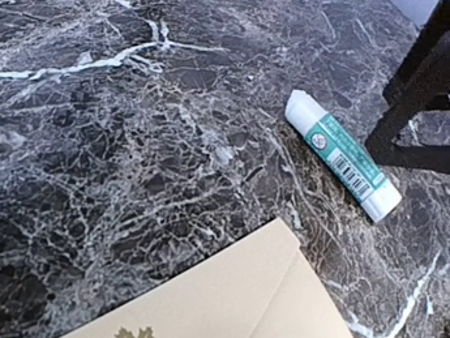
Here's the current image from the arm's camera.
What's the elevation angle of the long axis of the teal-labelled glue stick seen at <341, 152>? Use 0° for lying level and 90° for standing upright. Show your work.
Ends: upper <289, 96>; lower <389, 212>
Axis, lower to upper (right, down, forward): [-0.66, -0.73, 0.20]
Up: [0.41, -0.58, -0.71]
Result: 1 deg.
